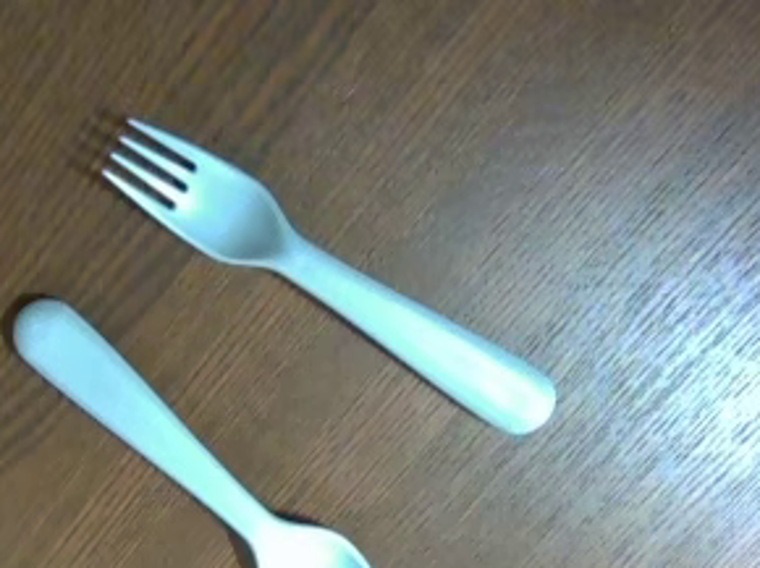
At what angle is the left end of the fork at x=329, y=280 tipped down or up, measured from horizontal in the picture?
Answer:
32° up
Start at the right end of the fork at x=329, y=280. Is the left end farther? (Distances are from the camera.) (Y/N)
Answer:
N
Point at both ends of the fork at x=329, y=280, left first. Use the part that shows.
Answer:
x=115, y=145 and x=547, y=418
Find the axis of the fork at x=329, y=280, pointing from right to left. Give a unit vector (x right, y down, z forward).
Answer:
[-0.81, -0.53, -0.27]
